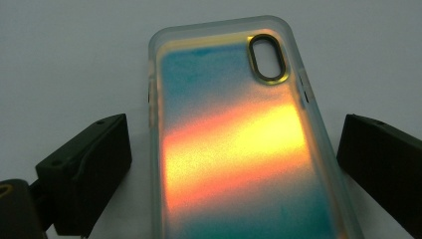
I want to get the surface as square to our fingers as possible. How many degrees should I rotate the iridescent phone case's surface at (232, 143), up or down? turn it 40° down
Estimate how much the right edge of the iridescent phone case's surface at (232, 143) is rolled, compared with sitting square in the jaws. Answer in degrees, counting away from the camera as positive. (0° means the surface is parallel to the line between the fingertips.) -2
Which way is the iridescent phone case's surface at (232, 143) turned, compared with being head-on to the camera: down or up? up
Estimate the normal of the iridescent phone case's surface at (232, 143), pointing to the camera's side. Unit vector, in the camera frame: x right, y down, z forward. [-0.03, -0.39, -0.92]
